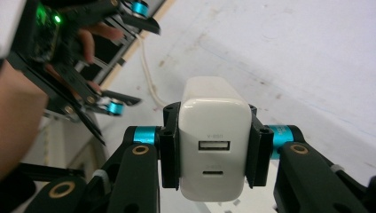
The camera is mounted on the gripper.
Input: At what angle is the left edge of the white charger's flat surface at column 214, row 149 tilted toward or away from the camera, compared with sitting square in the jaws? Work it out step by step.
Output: Normal (right, down, forward): [-0.02, 0.28, -0.96]
Line between the fingertips: [1.00, 0.01, 0.01]
Result: Away by 1°.
